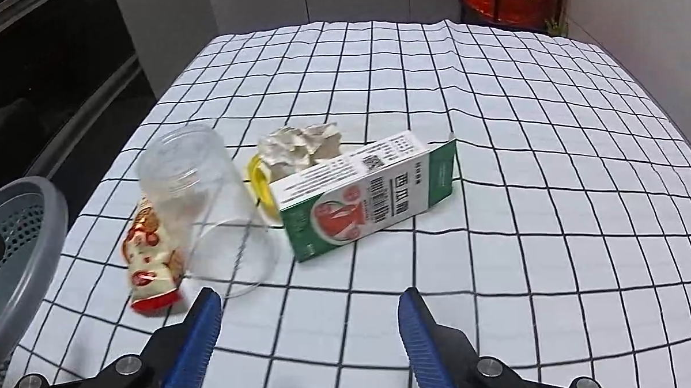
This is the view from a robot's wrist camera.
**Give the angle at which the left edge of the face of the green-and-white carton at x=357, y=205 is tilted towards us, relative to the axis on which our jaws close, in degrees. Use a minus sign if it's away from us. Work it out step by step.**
Normal (right, down, forward): [0.41, 0.56, -0.72]
Line between the fingertips: [0.99, 0.01, 0.10]
Result: 20

